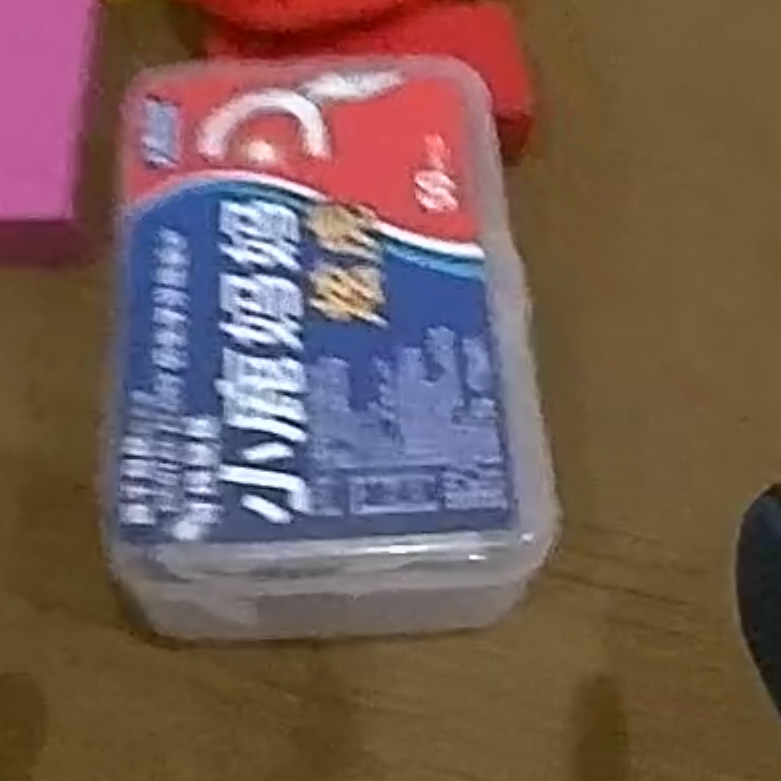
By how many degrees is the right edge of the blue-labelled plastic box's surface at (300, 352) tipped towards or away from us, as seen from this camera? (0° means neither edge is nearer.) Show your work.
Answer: Normal (right, down, forward): x=0.06, y=-0.44, z=-0.90
Result: 0°
